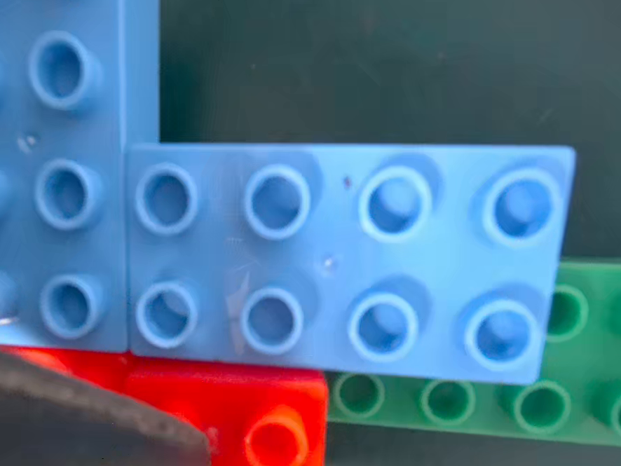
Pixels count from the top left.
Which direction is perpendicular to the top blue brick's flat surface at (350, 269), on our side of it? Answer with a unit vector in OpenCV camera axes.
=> x=0.06, y=-0.08, z=-0.99
